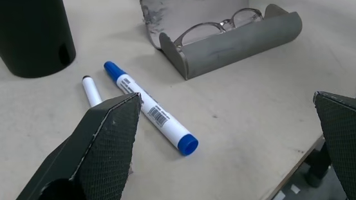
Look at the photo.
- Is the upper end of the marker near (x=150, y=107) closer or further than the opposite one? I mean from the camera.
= further
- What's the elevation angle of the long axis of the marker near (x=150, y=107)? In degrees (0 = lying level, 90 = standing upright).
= 1 deg
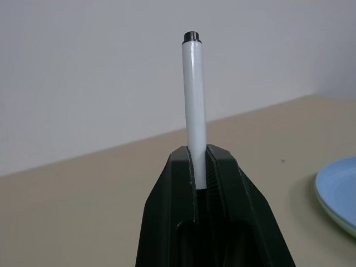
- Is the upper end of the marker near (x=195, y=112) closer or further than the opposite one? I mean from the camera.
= further
